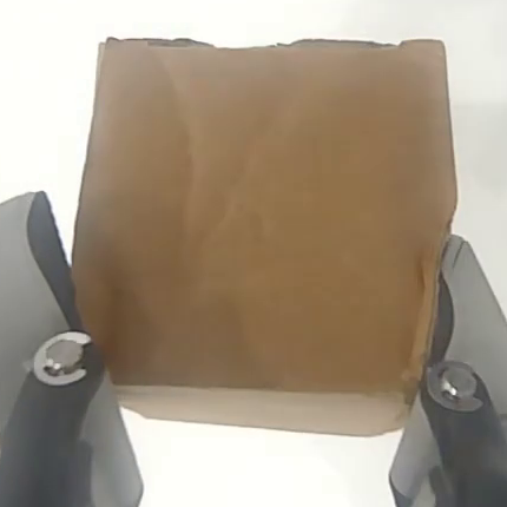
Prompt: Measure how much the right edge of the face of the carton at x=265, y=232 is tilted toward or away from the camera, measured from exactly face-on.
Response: Toward the camera by 3 deg.

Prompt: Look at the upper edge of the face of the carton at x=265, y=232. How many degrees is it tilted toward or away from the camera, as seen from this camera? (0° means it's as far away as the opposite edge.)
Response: Away from the camera by 12 deg.

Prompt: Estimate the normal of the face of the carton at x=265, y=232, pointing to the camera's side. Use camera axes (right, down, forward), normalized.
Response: [-0.07, -0.17, -0.98]

